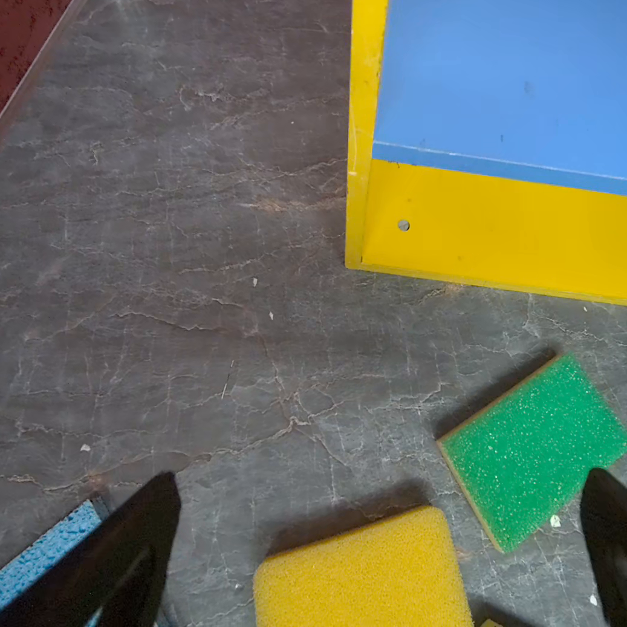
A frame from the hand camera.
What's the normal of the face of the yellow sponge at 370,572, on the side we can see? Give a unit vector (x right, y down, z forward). x=-0.04, y=-0.35, z=-0.94
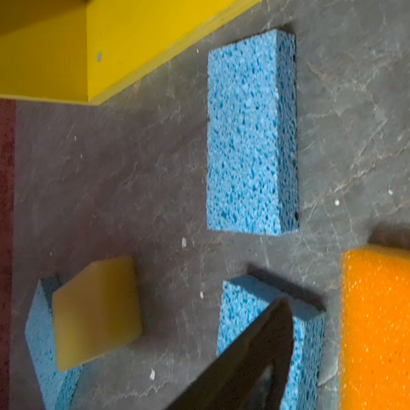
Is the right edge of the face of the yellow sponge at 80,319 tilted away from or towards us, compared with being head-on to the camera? towards
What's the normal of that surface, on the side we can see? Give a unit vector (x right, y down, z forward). x=-0.87, y=0.08, z=-0.49
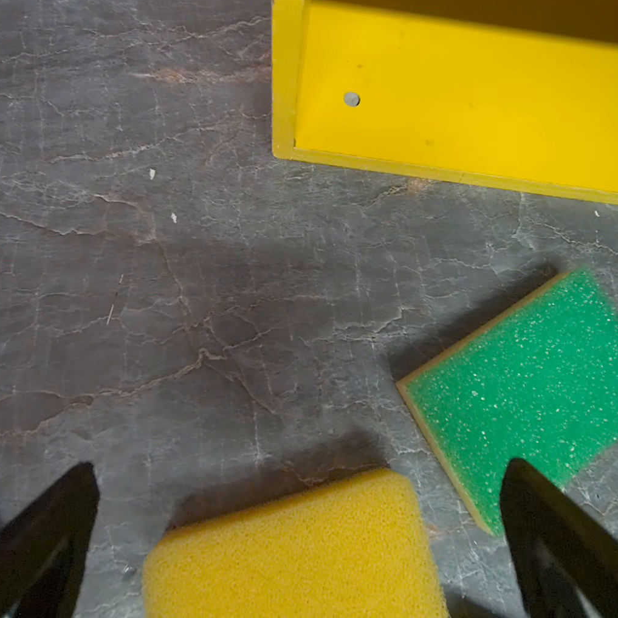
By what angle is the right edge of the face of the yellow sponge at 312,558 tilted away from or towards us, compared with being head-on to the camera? 6° away
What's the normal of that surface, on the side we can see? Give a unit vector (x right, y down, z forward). x=0.10, y=-0.24, z=-0.97
